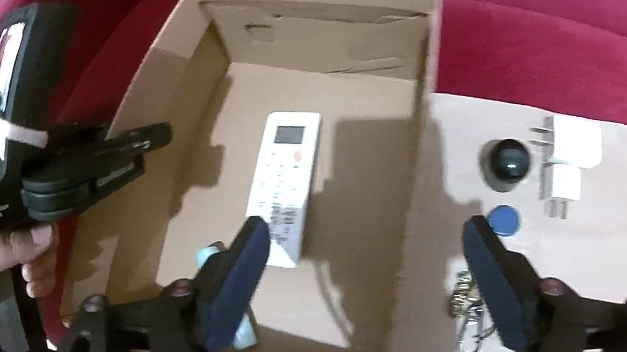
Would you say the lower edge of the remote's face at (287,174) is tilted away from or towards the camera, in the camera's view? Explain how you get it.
Normal (right, down, forward): (-0.19, -0.40, -0.90)
Result: Towards
